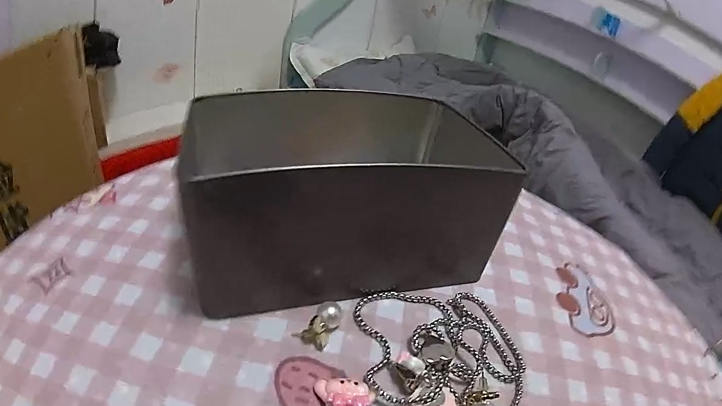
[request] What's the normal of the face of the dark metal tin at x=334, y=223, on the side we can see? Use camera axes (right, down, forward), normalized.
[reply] x=0.31, y=0.55, z=-0.77
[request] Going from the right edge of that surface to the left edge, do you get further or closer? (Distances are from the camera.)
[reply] Closer
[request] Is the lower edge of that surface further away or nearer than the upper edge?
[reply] Further away
